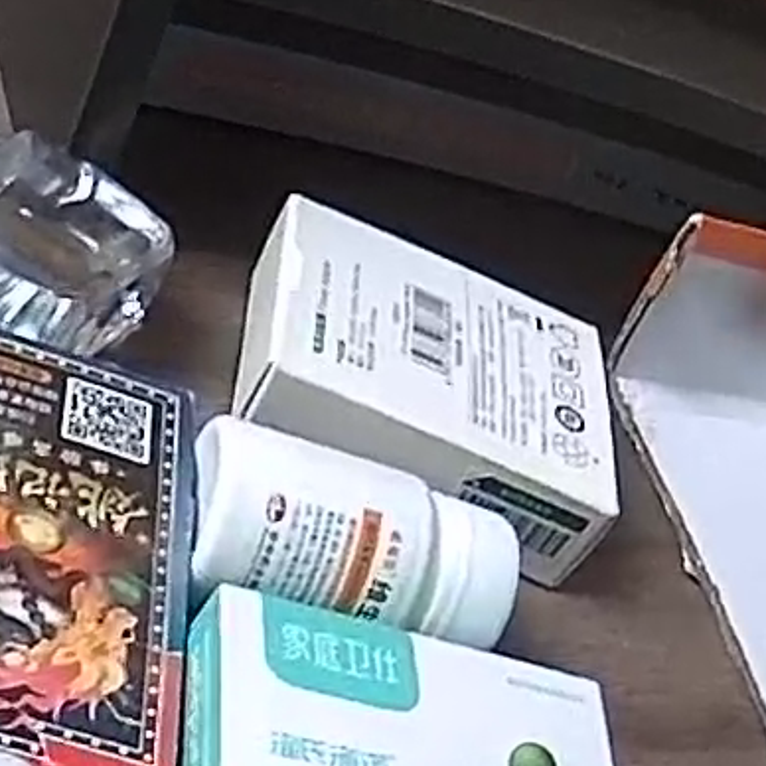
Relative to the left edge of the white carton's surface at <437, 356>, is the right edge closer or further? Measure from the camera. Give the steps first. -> Normal (right, down, forward): [0.44, -0.68, -0.59]
Result: further
